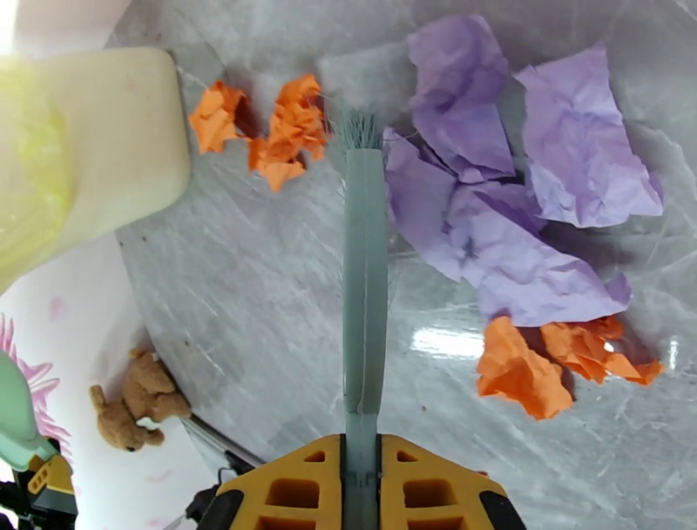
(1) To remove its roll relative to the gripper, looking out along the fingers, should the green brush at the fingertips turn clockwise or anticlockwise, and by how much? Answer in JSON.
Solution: {"turn": "anticlockwise", "degrees": 2}
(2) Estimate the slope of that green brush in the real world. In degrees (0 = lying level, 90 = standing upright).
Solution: 25 deg
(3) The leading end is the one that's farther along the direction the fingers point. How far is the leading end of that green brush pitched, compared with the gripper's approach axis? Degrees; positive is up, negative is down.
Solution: 58
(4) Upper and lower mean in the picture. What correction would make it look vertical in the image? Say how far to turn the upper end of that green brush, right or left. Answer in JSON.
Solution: {"turn": "left", "degrees": 1}
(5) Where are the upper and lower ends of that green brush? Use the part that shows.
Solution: [368, 109] and [359, 529]
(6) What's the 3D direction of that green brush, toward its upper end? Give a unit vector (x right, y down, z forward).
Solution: x=0.02, y=-1.00, z=0.09
